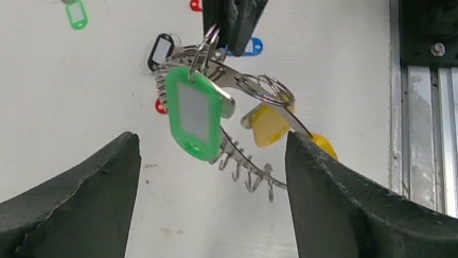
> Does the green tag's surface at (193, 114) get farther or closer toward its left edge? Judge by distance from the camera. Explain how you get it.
Normal (right, down, forward): x=-0.47, y=0.62, z=-0.63
Result: farther
